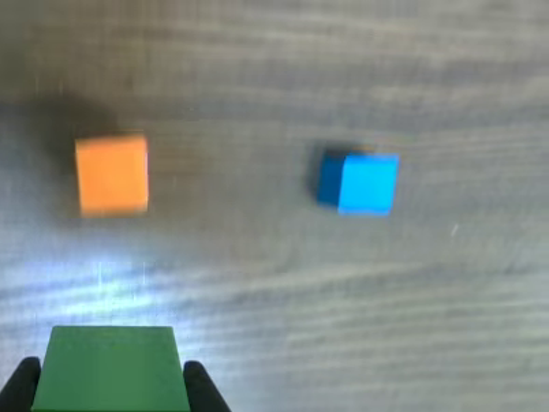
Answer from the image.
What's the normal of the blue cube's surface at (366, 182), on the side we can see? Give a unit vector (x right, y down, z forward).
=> [0.28, 0.10, -0.96]
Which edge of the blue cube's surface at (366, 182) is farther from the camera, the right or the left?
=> right
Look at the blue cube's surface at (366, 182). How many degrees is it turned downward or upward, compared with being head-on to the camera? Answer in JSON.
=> {"direction": "down", "degrees": 4}
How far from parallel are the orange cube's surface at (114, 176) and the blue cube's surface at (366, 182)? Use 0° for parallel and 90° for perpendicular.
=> 4°
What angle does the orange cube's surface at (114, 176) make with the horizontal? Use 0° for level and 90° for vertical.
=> 4°
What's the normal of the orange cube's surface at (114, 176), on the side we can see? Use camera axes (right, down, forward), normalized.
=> [0.29, 0.03, -0.96]
